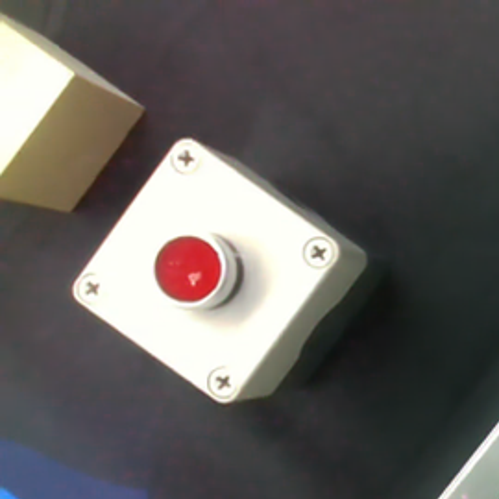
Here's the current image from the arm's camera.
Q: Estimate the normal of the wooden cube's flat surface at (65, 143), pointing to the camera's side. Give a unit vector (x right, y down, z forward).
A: (0.76, 0.56, -0.32)
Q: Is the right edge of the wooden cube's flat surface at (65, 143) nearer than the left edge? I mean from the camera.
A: no
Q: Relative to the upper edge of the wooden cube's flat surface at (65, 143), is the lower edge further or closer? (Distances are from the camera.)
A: further
